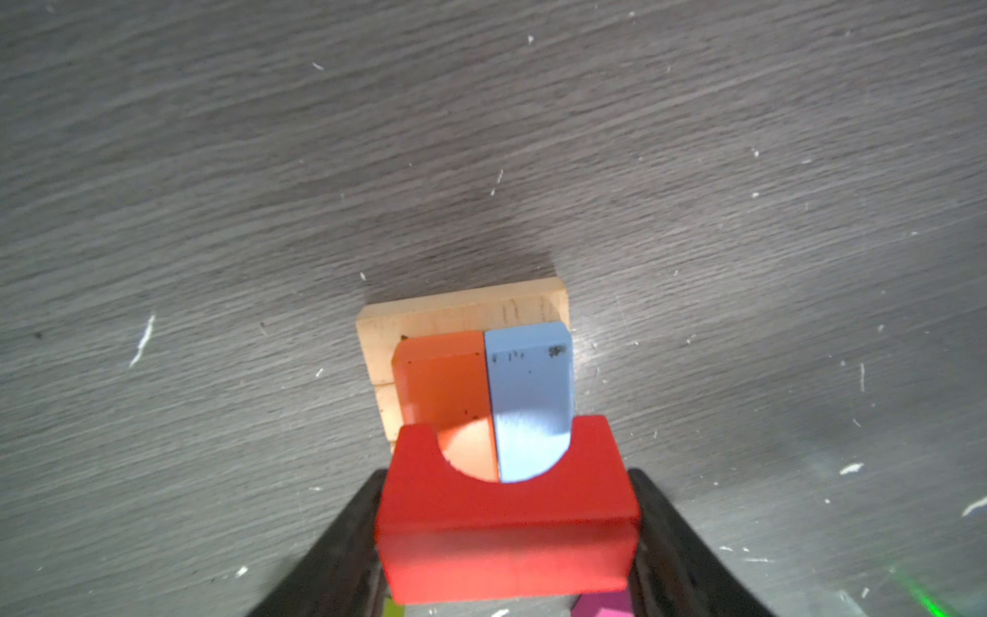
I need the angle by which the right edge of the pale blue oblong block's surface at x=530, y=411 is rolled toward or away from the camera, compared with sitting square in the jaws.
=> Away by 4 deg.
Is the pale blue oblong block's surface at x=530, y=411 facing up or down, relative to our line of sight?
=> Down.
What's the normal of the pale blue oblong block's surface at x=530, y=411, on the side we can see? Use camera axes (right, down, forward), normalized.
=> [0.06, 0.37, -0.93]
